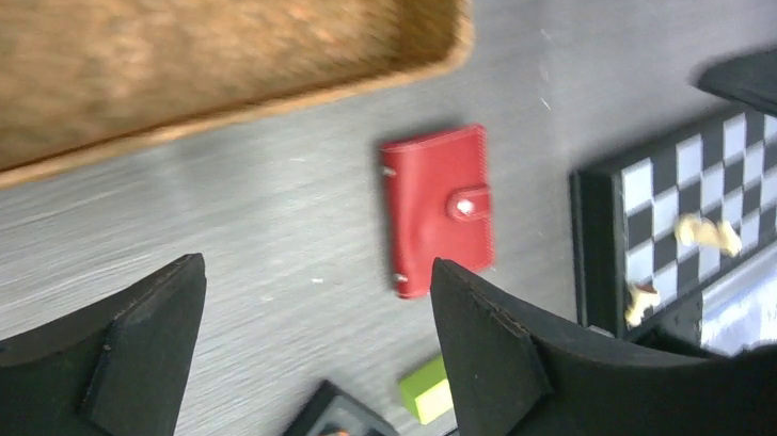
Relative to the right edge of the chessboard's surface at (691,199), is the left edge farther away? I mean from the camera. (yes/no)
No.
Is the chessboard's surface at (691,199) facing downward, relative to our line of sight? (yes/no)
Yes.
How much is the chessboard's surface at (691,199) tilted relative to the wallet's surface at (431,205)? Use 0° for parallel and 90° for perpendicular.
1°.
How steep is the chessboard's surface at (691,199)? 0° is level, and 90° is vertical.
0°.
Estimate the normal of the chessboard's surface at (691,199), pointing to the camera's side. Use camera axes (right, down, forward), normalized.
[0.55, 0.19, -0.82]
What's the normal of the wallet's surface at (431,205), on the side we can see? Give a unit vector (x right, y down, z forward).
[0.53, 0.19, -0.83]
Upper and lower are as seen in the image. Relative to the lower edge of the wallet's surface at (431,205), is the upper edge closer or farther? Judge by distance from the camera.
Closer.
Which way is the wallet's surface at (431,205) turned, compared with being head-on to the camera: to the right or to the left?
Right.
